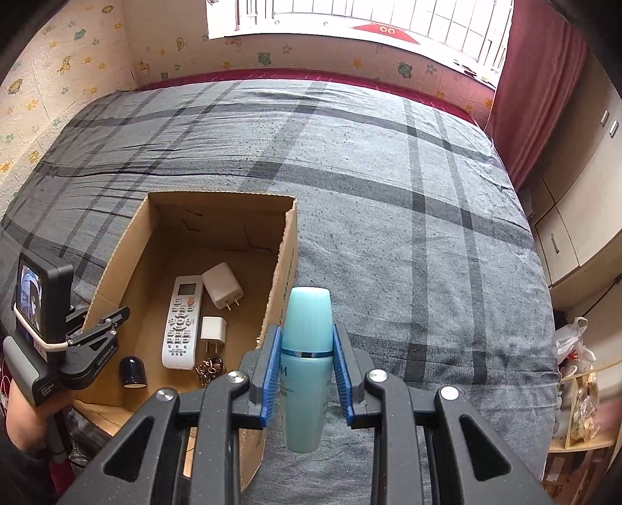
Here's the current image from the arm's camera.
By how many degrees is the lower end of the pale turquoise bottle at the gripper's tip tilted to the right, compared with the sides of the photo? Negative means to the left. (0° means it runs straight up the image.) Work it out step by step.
Ends: lower (301, 452); upper (311, 287)
Result: -4
